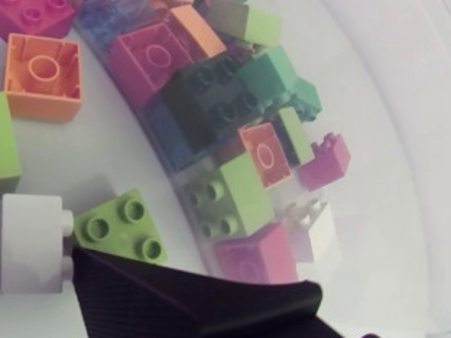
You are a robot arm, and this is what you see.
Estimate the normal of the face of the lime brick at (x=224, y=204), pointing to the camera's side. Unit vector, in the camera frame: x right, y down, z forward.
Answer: [-0.48, 0.40, -0.78]
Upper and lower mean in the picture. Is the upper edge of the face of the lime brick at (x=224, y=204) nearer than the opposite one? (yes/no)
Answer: Yes
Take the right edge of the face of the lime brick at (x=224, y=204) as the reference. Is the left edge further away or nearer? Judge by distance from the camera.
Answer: Further away
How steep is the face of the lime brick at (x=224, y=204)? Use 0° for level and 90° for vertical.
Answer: 84 deg
